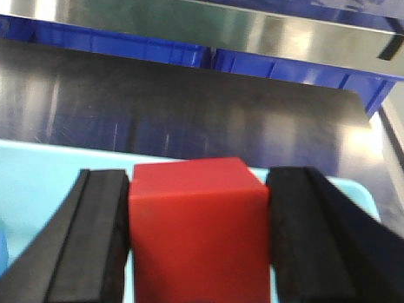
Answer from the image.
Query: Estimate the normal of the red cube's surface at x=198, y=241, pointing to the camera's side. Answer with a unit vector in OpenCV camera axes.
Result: [0.12, 0.37, -0.92]
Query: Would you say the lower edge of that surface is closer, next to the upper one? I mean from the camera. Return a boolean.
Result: false
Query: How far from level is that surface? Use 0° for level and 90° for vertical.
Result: 61 degrees
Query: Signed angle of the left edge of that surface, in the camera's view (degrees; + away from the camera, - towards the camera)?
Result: -8
